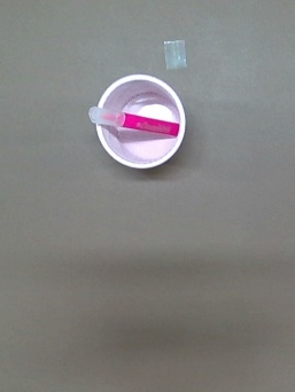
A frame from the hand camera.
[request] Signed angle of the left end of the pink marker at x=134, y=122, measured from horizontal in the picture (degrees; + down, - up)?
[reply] -10
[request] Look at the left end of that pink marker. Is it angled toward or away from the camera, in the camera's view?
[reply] Toward
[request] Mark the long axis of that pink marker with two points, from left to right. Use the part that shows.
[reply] x=88, y=114 and x=179, y=130
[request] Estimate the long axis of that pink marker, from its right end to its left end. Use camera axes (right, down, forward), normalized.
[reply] x=-0.73, y=0.00, z=-0.68
